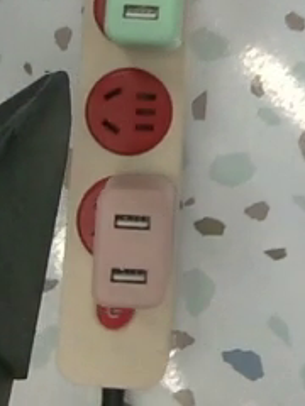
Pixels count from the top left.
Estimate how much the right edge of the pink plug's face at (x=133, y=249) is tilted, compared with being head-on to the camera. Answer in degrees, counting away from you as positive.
-4
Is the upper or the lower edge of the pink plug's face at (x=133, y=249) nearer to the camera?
The upper edge.
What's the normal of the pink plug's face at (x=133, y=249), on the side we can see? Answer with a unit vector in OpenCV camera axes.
[-0.05, 0.15, -0.99]
